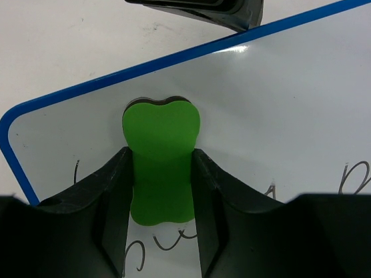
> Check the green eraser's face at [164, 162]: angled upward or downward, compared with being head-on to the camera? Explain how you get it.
Normal (right, down, forward): x=0.14, y=0.25, z=-0.96
Result: down
